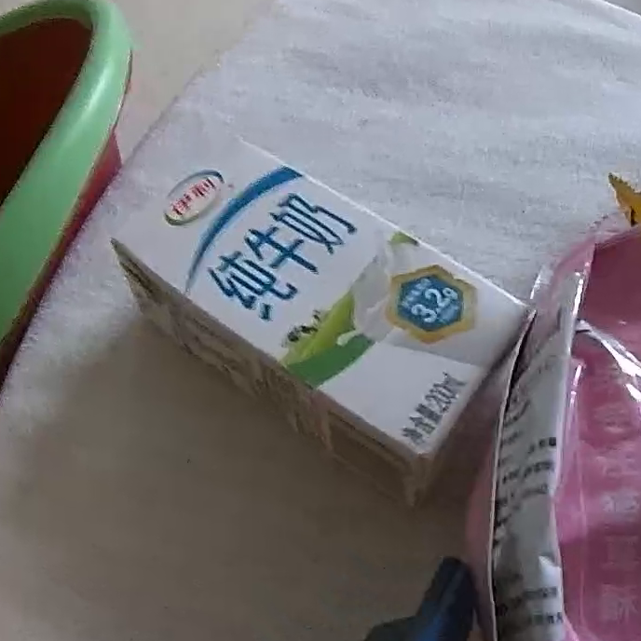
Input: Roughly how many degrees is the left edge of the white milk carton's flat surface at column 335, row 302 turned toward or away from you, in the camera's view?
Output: 2° away from me.
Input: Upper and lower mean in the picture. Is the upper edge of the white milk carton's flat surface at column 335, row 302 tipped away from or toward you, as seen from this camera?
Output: Away from me.
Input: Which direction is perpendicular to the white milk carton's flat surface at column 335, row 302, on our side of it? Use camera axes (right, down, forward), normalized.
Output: (-0.06, -0.54, -0.84)
